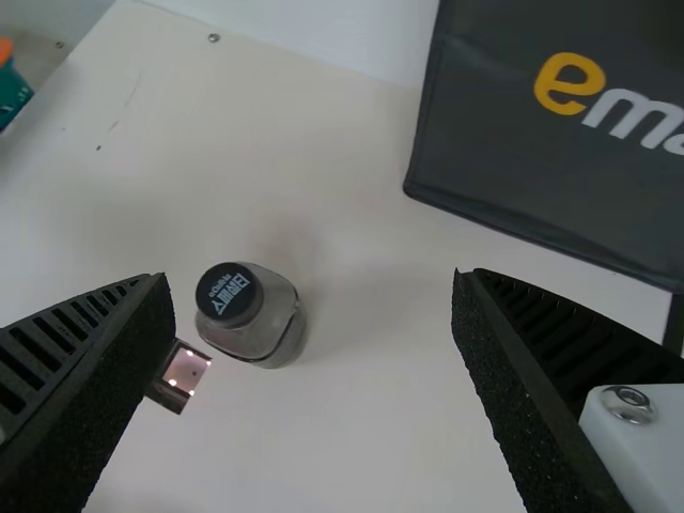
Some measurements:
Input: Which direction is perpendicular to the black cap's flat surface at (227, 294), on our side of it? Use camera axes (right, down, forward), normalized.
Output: [-0.08, -0.36, -0.93]
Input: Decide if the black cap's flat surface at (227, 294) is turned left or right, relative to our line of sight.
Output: Left.
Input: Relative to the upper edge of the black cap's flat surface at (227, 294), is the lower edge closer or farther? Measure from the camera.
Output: Closer.
